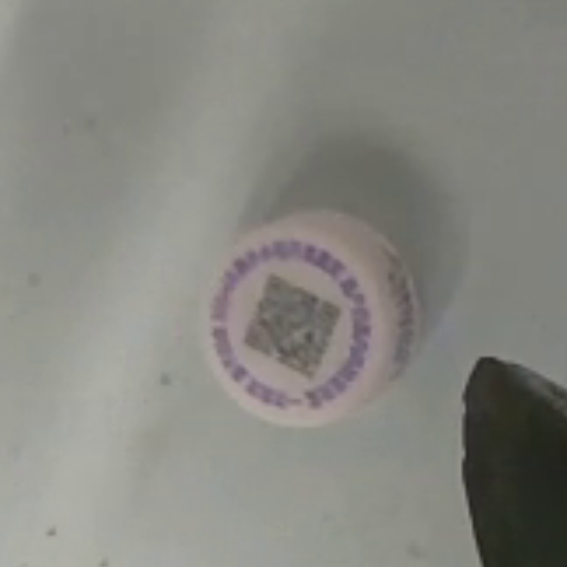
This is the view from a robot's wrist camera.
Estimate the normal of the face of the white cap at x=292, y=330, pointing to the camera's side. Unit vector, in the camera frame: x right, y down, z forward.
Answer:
(-0.39, 0.02, -0.92)
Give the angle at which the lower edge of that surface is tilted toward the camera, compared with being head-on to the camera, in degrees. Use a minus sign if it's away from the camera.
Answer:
-3
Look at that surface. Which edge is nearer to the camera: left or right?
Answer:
right
